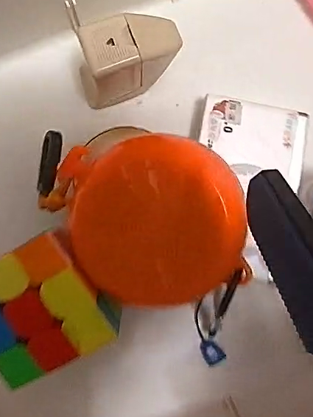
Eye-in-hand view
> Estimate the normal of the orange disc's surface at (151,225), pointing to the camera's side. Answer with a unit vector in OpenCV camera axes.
[-0.09, 0.14, -0.99]
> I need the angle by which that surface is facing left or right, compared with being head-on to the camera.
6 degrees left
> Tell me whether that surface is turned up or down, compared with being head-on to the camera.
Down
